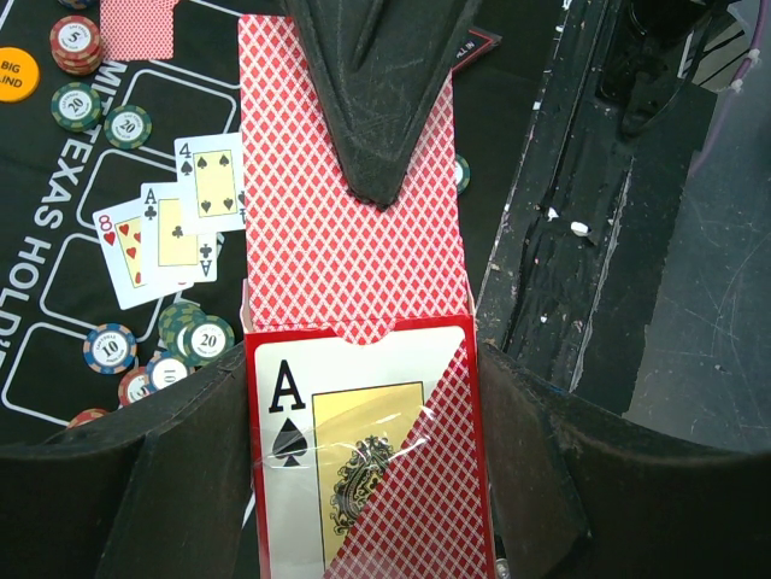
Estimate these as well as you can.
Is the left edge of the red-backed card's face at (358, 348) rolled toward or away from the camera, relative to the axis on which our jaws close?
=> toward
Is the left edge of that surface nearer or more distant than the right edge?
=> nearer
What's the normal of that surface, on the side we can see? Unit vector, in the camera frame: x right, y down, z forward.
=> (0.22, -0.07, -0.97)
